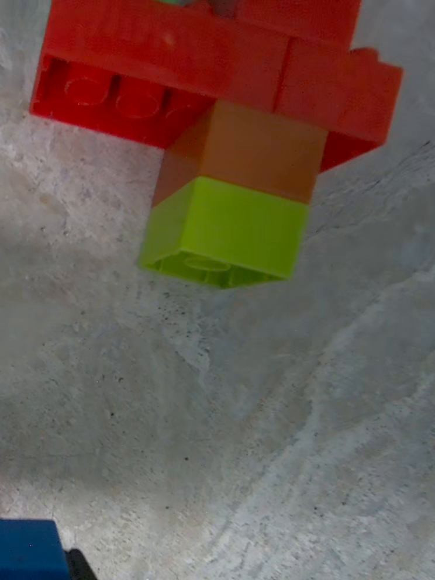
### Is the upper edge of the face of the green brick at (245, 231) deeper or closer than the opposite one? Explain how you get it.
Normal (right, down, forward): [0.51, -0.08, -0.86]
Result: Deeper.

